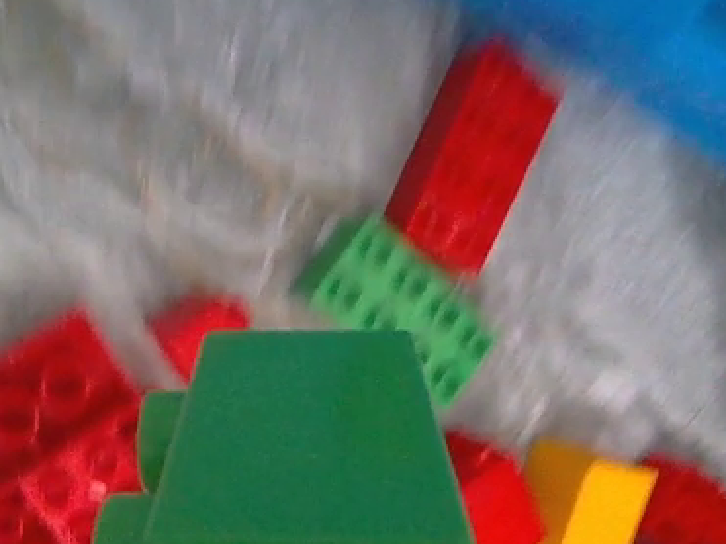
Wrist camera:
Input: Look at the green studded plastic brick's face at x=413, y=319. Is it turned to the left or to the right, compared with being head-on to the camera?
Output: to the right
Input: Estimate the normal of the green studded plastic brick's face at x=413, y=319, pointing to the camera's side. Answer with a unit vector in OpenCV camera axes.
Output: [0.45, 0.07, -0.89]
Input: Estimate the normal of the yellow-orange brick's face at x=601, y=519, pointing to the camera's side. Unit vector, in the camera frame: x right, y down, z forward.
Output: [0.44, 0.10, -0.89]
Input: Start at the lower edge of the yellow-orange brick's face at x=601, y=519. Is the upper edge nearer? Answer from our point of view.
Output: yes
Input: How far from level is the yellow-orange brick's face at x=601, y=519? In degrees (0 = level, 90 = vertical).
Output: 1 degree
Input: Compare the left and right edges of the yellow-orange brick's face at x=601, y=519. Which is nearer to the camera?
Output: the left edge
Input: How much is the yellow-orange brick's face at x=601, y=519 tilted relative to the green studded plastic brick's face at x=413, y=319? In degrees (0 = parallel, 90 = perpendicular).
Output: 2 degrees
